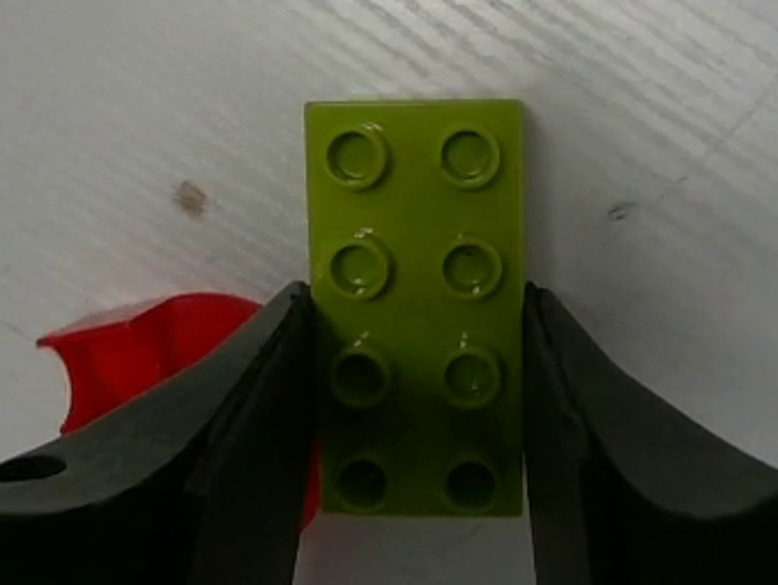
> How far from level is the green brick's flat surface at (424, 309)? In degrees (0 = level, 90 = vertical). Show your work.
Normal (right, down, forward): x=-0.11, y=0.16, z=-0.98
Up: x=-0.15, y=0.20, z=-0.97
Result: 3 deg
